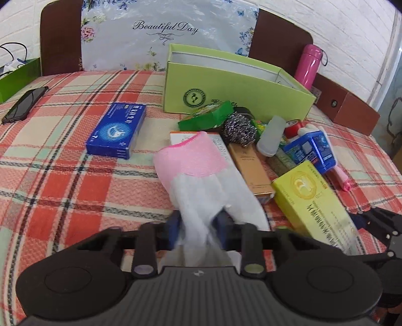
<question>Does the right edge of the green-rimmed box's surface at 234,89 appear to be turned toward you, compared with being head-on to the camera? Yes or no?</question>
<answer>no</answer>
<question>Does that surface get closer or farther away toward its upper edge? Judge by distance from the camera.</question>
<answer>closer</answer>
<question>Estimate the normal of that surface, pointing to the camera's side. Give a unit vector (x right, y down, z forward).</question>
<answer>[0.11, 0.74, -0.66]</answer>
